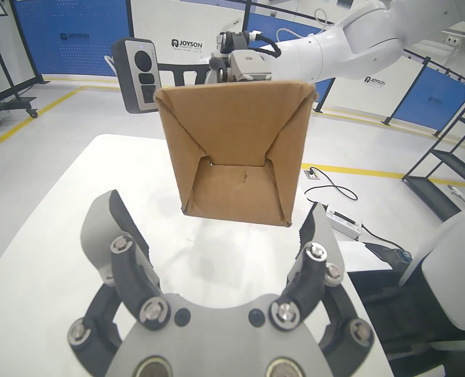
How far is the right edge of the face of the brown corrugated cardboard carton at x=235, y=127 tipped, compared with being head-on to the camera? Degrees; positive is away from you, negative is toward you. -9
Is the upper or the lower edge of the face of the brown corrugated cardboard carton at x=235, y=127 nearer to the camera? upper
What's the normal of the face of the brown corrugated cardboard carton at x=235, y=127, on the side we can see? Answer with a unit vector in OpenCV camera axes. [-0.15, 0.76, -0.63]
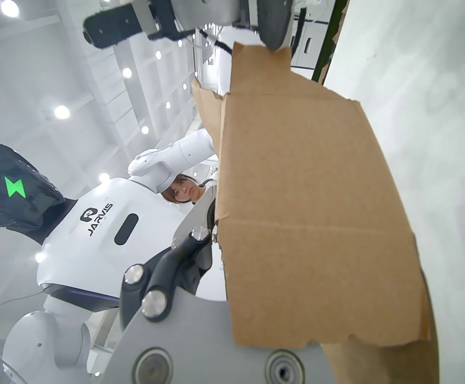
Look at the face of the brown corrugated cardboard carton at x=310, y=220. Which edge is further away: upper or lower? upper
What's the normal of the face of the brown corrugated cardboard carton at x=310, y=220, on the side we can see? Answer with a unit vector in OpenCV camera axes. [0.01, -0.44, -0.90]
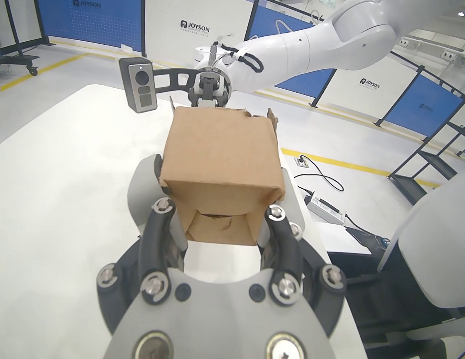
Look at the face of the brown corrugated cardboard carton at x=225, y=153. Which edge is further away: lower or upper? upper
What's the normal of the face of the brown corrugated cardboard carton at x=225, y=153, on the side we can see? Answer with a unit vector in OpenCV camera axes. [0.12, -0.53, -0.84]
